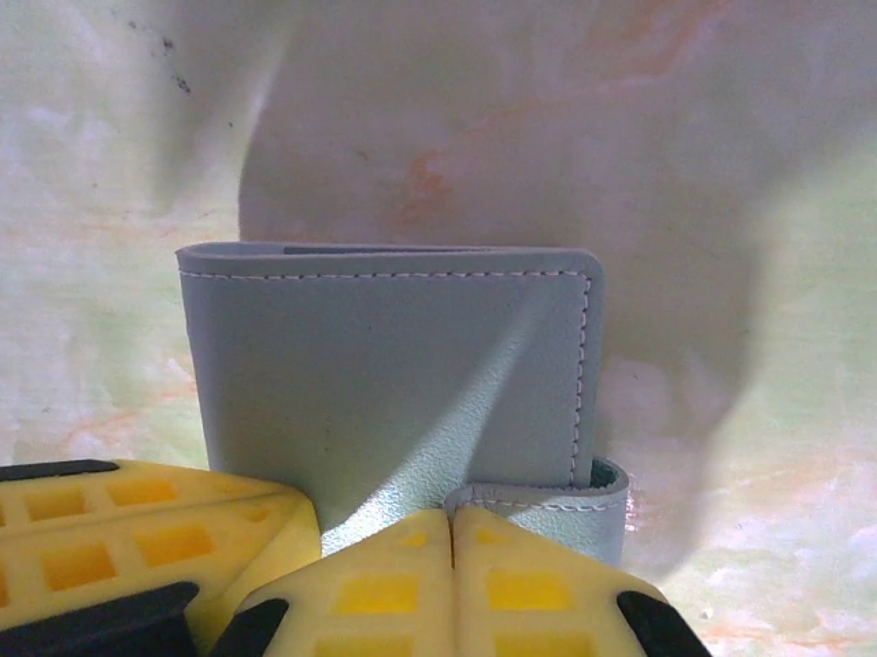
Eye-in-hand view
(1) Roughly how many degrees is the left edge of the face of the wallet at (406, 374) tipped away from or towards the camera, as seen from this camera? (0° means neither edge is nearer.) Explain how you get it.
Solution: Normal (right, down, forward): [-0.10, 0.27, -0.96]
Result: 9 degrees away from the camera
